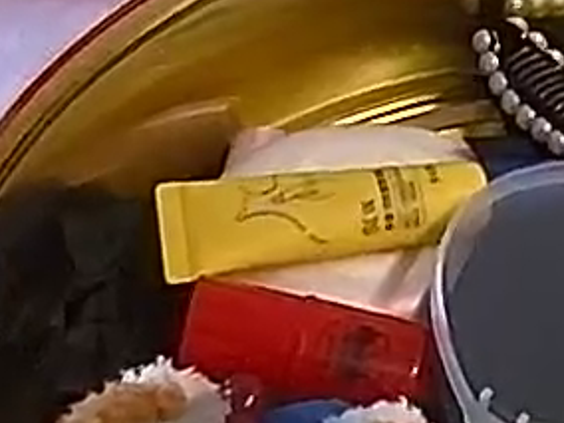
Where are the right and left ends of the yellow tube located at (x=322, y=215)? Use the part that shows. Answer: (x=486, y=197) and (x=159, y=236)
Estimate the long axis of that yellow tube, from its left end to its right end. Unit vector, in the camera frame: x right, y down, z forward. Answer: [0.99, -0.11, 0.04]
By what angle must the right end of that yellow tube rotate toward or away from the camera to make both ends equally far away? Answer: Turn it toward the camera by 5 deg
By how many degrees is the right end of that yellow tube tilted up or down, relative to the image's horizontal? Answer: Up by 7 deg
